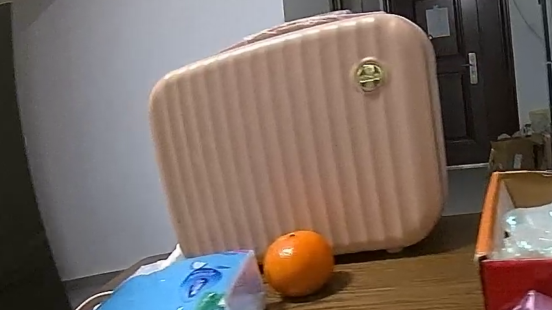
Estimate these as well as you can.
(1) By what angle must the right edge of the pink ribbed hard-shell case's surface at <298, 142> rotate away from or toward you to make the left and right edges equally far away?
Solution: Turn it 21 deg away from me.
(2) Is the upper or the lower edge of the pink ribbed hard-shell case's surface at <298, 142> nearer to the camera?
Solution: The upper edge.
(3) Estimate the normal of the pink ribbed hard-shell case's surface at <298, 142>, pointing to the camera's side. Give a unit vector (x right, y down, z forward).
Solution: (-0.40, 0.17, -0.90)
